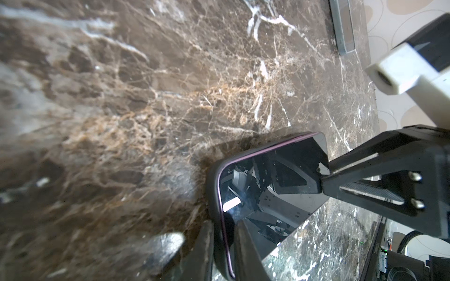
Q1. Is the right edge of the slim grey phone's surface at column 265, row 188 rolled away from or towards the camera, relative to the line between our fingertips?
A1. Away

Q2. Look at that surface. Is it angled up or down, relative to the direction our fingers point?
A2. Up

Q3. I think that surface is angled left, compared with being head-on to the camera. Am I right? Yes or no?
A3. No

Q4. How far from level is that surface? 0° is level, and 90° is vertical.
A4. 4 degrees

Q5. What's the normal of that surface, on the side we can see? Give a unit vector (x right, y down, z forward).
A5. x=0.56, y=-0.06, z=-0.82

